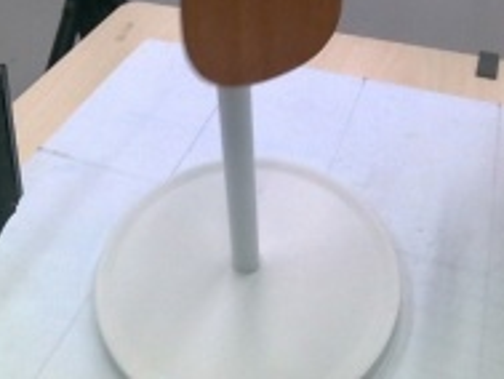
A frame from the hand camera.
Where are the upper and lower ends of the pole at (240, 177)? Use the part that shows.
(233, 85) and (247, 273)

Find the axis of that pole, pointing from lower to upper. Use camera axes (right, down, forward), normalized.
[-0.03, -0.62, -0.78]

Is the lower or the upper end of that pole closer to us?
the upper end

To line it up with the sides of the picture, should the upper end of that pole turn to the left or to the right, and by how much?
turn it 4° to the right

